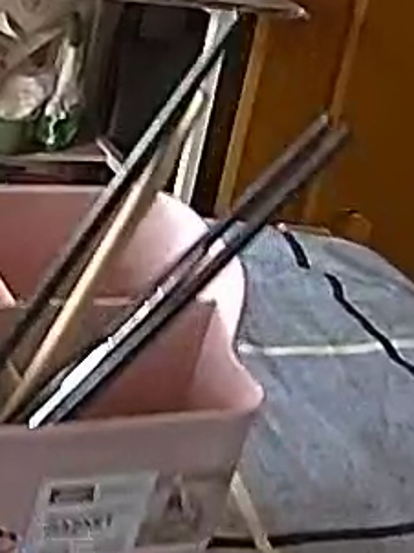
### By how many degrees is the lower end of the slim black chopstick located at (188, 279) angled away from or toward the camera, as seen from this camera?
7 degrees away

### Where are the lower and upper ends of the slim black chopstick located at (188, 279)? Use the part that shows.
(32, 434) and (339, 123)

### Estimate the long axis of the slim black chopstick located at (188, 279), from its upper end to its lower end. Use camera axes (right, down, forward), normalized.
x=-0.70, y=0.70, z=0.11

